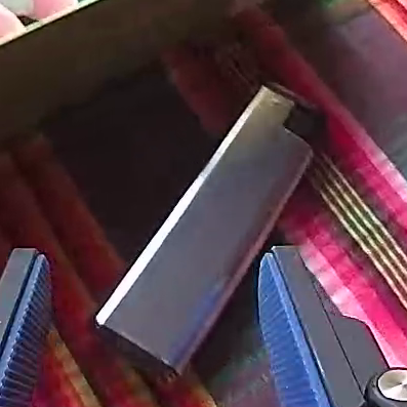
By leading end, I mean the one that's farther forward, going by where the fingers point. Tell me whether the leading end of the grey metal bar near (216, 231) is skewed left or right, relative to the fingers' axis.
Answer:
right
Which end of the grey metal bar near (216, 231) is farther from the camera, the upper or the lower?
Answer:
upper
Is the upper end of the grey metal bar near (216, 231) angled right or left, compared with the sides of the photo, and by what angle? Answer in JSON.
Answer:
{"direction": "right", "degrees": 33}
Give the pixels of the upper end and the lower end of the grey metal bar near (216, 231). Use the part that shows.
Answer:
(298, 98) and (130, 361)
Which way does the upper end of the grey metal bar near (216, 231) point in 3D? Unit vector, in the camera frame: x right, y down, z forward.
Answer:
[0.49, -0.74, 0.46]
